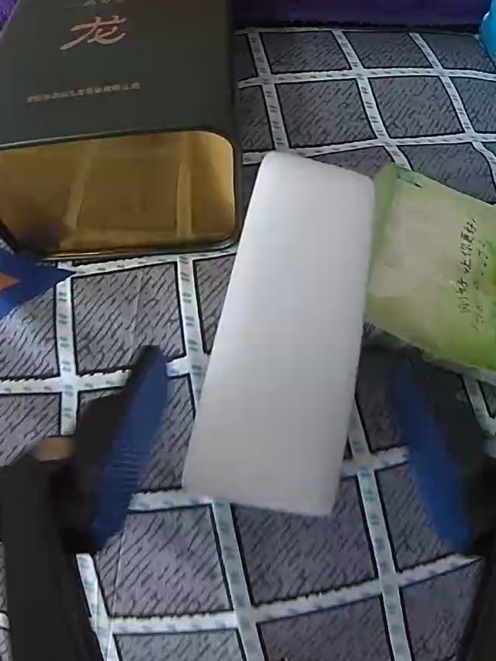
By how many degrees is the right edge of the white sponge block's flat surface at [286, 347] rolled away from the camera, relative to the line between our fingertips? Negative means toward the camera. 4
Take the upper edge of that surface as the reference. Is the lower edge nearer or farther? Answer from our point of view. Nearer
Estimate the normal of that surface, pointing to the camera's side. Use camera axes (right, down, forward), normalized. [0.02, -0.25, -0.97]
